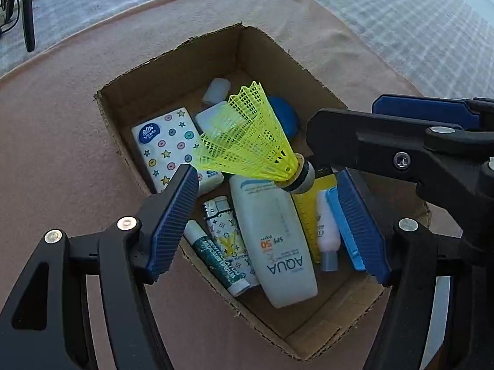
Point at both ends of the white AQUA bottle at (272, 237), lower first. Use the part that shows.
(296, 302) and (249, 170)

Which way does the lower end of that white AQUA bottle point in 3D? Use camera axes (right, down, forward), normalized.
(0.28, 0.92, -0.27)

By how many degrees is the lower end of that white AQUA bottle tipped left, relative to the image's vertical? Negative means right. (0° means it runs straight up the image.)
-19

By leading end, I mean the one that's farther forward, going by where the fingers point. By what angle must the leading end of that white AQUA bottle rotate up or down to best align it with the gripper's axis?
turn it down by 41 degrees

